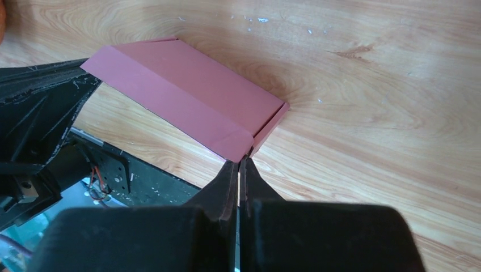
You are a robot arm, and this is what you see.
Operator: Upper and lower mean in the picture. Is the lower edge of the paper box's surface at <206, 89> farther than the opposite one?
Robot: No.
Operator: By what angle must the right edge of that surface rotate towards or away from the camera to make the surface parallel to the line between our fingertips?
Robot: Turn it towards the camera by 23 degrees.
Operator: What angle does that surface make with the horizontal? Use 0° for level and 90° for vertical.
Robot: 87 degrees.
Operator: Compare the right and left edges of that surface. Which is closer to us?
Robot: Left.
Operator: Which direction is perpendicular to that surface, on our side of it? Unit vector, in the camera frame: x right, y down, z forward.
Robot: [0.37, -0.75, -0.55]
